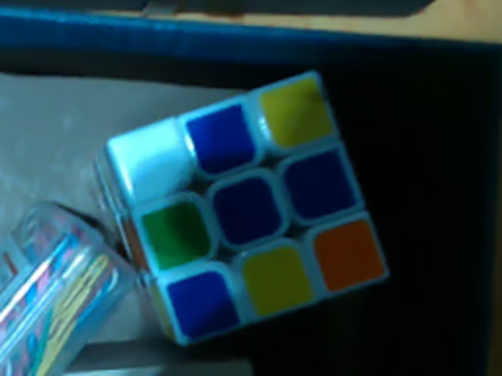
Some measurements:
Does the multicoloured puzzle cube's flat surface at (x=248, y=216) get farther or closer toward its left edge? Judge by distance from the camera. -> closer
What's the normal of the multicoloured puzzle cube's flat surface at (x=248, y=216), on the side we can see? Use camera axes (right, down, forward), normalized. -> [0.23, -0.06, -0.97]
